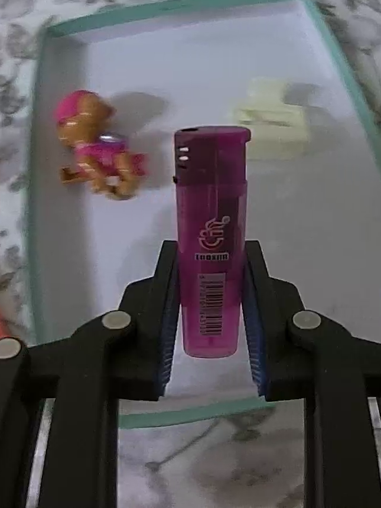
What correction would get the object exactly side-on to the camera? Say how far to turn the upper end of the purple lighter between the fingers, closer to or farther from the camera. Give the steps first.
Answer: Ends: upper (210,125); lower (210,358)
Axis, lower to upper (right, down, forward): [-0.02, -0.88, -0.48]
Result: Turn it 30° farther from the camera.
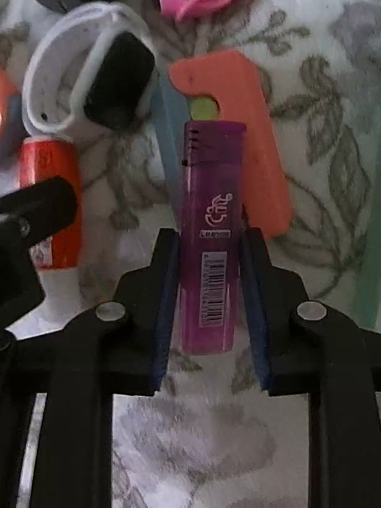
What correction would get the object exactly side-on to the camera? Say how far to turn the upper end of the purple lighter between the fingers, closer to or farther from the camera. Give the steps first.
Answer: Ends: upper (213,120); lower (206,354)
Axis, lower to upper (right, down, forward): [0.02, -0.97, -0.25]
Result: Turn it 13° farther from the camera.
